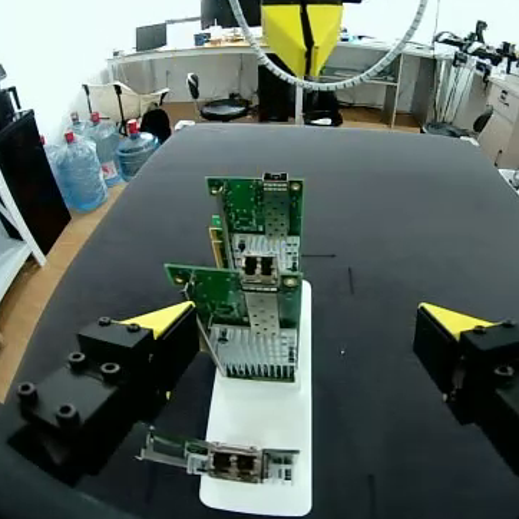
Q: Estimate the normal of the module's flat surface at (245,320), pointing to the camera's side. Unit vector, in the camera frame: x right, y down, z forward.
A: x=-0.14, y=0.72, z=-0.69
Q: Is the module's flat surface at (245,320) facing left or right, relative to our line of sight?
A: left
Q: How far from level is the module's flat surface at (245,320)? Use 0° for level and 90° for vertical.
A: 88°
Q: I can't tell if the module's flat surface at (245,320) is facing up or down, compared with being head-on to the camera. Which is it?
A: down
